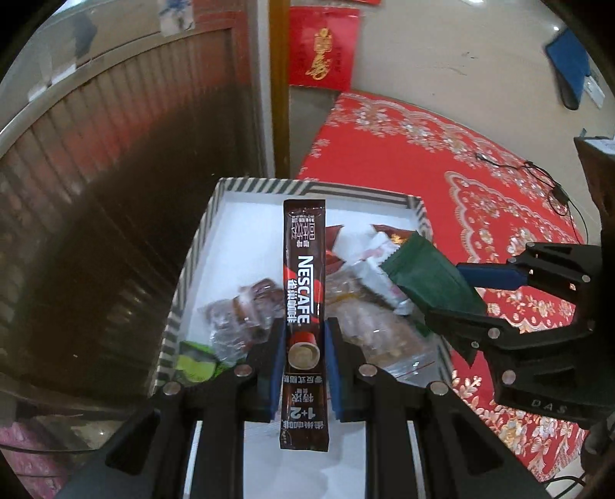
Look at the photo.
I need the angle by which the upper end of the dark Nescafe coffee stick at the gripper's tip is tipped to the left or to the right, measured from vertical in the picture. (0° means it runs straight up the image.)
0 degrees
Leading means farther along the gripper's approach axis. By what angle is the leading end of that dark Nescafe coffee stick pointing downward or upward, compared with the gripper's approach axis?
55 degrees up
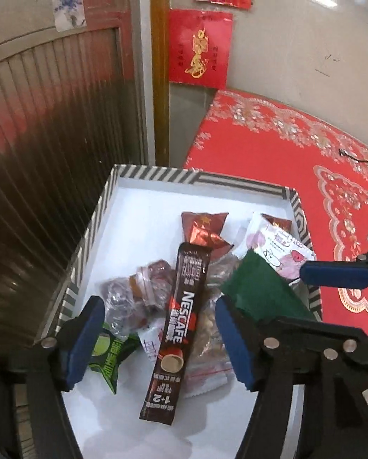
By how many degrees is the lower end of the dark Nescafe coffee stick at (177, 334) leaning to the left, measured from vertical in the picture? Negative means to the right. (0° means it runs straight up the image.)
14
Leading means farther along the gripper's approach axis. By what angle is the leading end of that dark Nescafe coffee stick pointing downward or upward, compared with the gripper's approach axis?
59 degrees up
